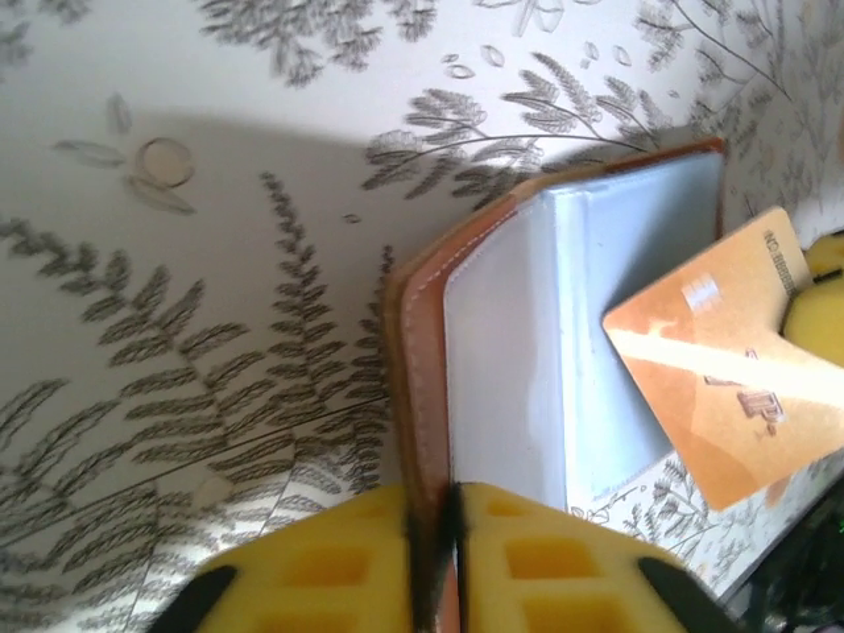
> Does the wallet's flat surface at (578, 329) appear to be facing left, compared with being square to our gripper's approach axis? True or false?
false
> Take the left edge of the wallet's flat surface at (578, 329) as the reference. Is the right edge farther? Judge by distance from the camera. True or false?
true
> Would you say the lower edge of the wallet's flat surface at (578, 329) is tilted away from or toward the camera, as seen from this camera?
away from the camera
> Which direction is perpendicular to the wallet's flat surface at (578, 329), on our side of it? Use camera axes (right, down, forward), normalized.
(0.59, 0.22, -0.78)
